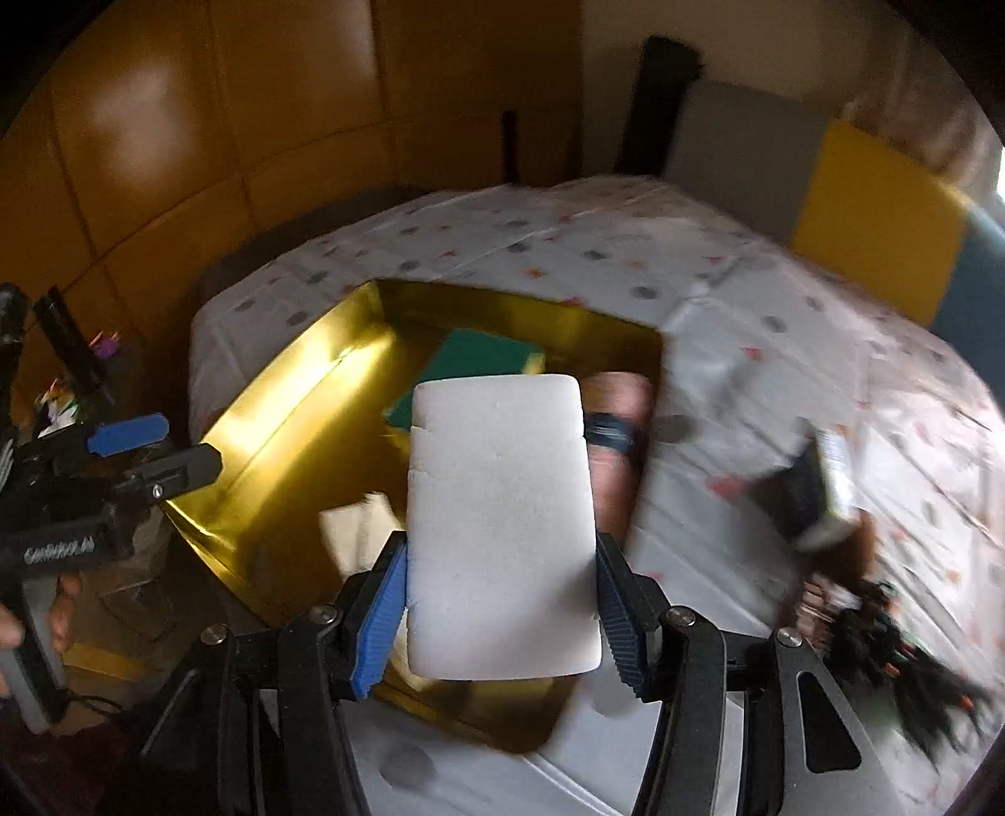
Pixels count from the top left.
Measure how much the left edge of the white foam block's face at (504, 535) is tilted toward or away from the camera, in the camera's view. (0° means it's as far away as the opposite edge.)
1° away

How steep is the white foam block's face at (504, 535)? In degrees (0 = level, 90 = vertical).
17°

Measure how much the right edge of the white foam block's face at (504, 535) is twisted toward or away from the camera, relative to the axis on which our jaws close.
2° toward

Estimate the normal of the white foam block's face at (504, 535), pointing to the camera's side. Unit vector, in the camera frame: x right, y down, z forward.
x=-0.02, y=-0.44, z=-0.90

